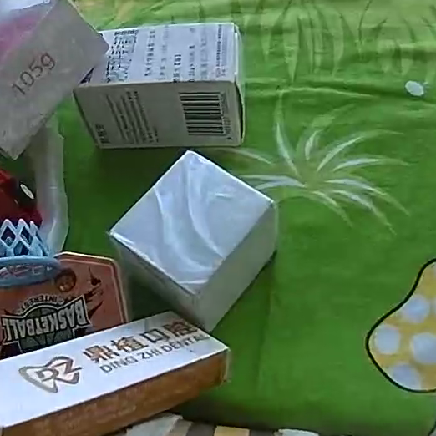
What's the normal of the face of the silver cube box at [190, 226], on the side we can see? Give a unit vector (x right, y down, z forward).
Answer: x=-0.11, y=-0.52, z=-0.85
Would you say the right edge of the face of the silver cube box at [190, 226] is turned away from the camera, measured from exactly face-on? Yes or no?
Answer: no
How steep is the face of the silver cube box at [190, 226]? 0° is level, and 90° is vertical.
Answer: 3°
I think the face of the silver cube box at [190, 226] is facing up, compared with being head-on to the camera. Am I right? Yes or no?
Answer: yes
